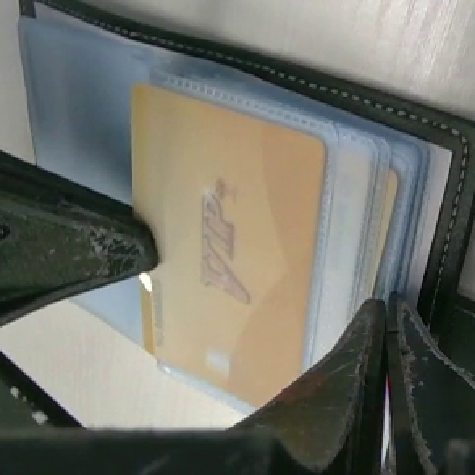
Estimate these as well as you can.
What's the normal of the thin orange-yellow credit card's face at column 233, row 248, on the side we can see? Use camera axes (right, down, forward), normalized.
[-0.65, 0.32, -0.68]
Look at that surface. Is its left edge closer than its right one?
No.
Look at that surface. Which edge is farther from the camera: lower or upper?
Lower.
